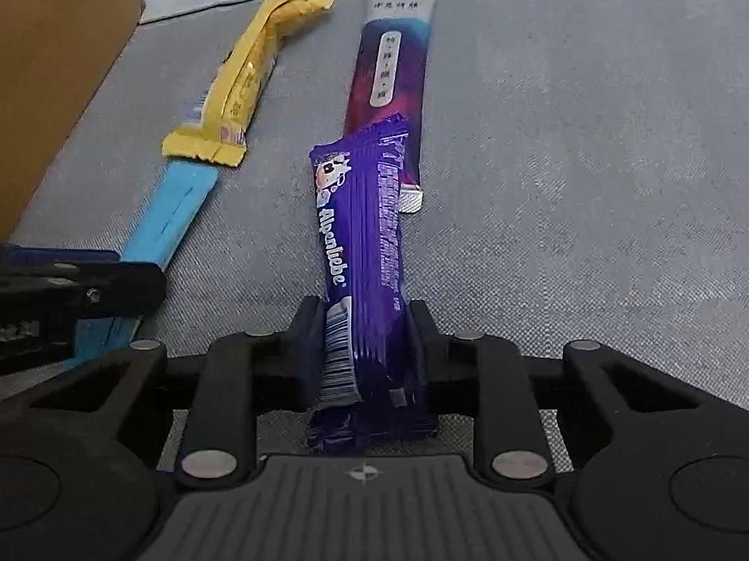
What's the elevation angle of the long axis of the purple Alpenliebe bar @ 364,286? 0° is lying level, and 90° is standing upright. 2 degrees
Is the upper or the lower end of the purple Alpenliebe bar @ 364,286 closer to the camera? lower
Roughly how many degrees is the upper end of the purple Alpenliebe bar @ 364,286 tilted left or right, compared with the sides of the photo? left by 4 degrees
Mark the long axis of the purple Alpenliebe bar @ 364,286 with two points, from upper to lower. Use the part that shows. 353,116 and 376,454
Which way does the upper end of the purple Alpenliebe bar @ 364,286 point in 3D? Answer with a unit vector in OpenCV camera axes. (-0.07, -0.86, 0.51)
